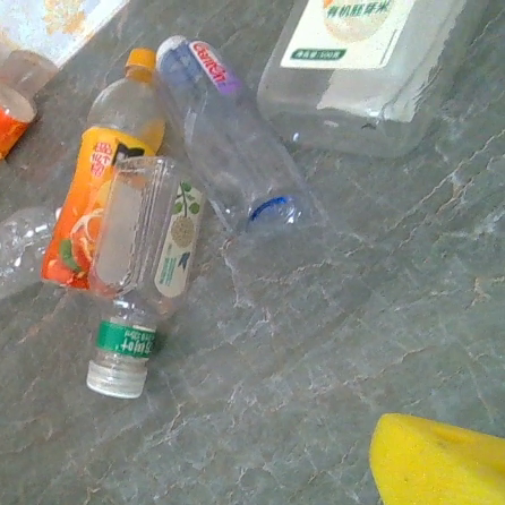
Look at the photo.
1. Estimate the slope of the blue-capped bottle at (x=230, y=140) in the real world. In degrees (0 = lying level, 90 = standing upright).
2 degrees
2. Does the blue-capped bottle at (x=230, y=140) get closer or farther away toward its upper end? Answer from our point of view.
Farther away
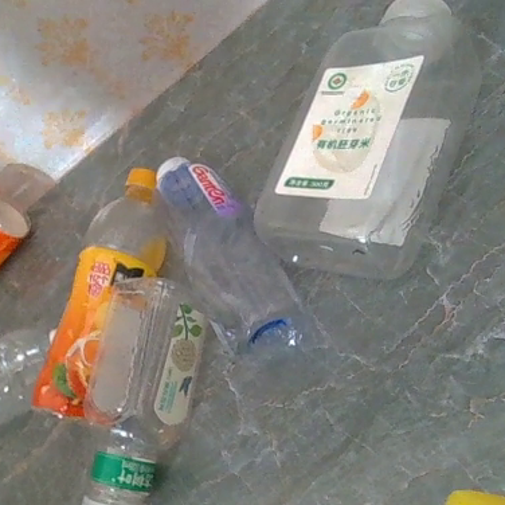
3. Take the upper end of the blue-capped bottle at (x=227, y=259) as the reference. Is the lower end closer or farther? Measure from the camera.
Closer
